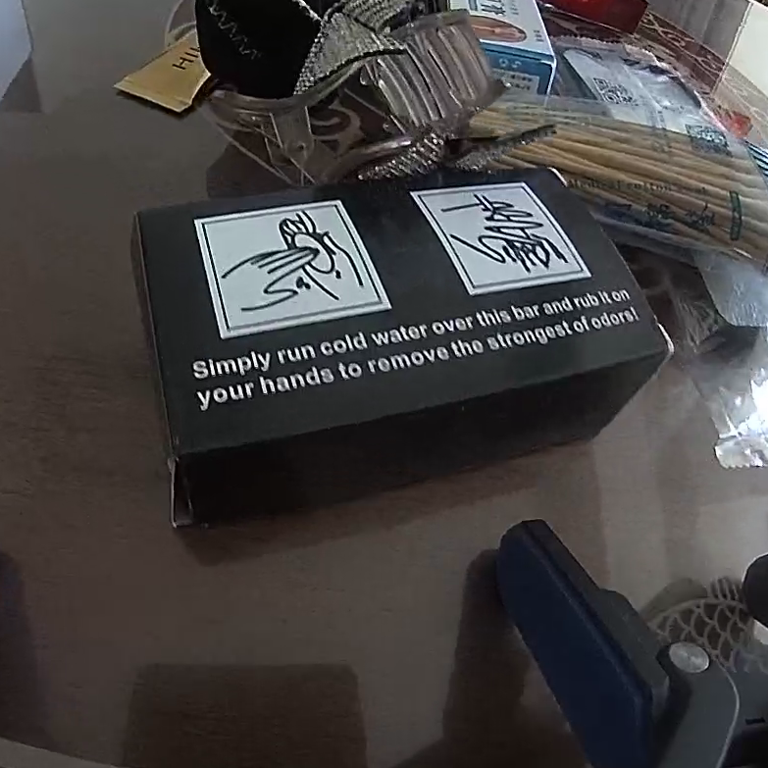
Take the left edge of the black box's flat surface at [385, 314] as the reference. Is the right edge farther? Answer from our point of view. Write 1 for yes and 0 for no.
1

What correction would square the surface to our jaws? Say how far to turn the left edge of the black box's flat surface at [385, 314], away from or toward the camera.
Turn it toward the camera by 2°

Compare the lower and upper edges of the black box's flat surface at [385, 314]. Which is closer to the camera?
The lower edge

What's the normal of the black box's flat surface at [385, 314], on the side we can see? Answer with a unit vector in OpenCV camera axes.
[0.18, -0.52, -0.84]

